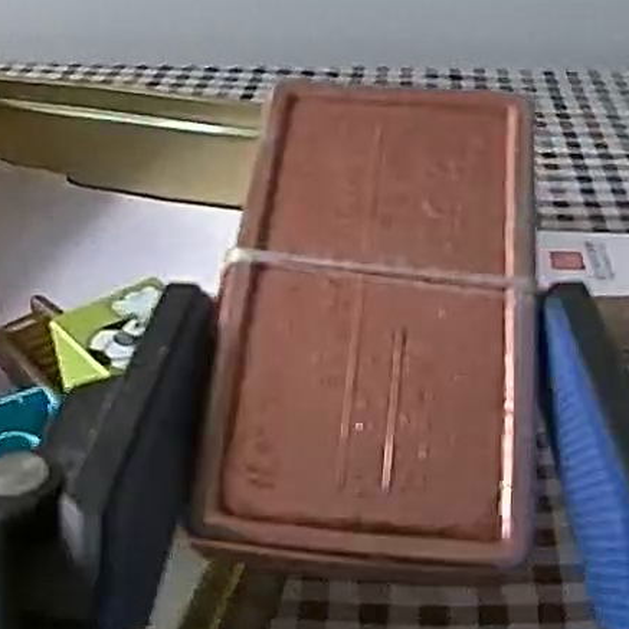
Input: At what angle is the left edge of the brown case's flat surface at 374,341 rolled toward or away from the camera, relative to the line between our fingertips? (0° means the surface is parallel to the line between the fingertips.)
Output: 0°
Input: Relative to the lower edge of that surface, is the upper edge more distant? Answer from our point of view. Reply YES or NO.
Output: YES
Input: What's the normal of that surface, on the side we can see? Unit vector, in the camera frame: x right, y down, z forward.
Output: [-0.04, -0.43, -0.90]
